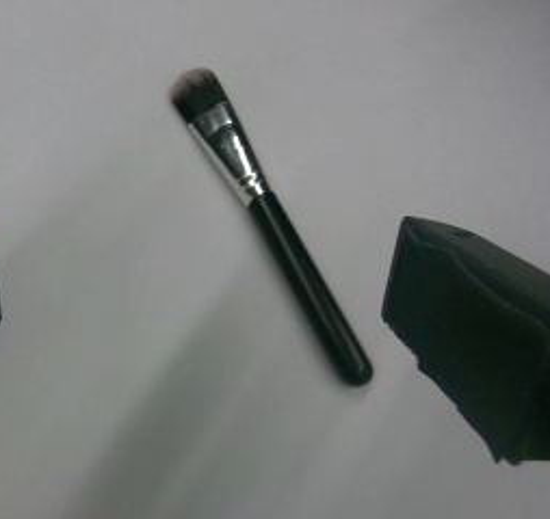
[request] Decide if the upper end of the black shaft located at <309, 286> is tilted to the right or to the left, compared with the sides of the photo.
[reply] Left.
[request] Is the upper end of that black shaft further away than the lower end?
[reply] Yep.
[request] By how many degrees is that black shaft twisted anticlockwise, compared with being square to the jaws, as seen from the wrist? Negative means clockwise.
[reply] 28
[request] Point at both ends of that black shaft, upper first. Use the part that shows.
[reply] <259, 196> and <362, 384>
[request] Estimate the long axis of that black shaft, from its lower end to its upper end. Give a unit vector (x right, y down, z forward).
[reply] [-0.44, -0.86, 0.25]
